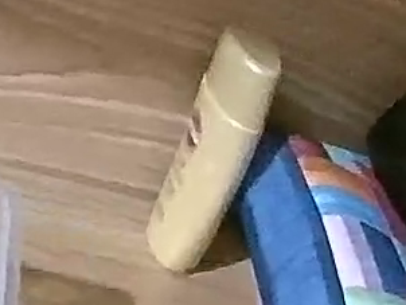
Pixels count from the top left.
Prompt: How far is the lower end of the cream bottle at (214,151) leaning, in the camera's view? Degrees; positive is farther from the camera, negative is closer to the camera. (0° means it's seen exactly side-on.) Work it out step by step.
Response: Ends: lower (162,265); upper (258,35)
Axis, upper to lower (right, down, forward): [-0.37, 0.79, 0.49]
Result: 29

